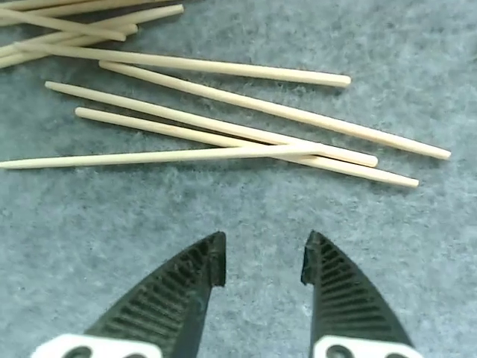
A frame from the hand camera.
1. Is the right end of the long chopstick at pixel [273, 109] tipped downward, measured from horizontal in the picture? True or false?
true
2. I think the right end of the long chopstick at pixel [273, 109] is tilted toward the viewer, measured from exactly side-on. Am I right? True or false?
true
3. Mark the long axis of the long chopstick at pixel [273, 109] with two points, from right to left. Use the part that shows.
[449, 155] and [100, 62]
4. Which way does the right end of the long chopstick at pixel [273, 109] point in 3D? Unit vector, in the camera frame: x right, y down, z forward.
x=0.94, y=0.29, z=-0.19
